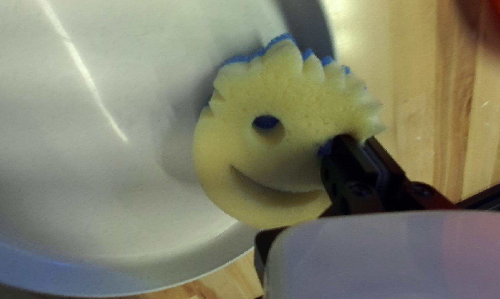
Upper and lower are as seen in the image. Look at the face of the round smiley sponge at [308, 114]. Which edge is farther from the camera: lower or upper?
The lower edge.
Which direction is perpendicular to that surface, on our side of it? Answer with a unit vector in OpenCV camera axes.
(-0.13, 0.49, -0.86)
